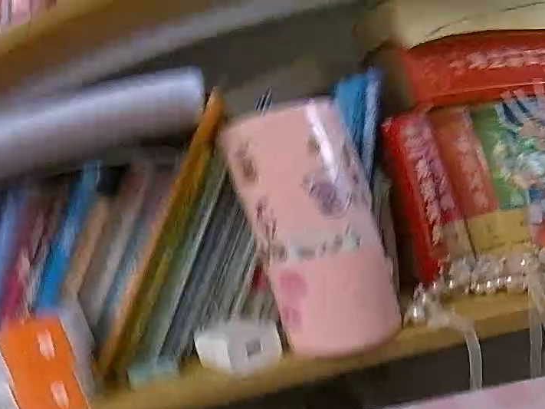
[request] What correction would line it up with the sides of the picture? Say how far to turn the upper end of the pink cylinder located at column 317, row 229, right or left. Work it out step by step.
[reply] Ends: upper column 273, row 108; lower column 351, row 353
Result: turn it 18 degrees right
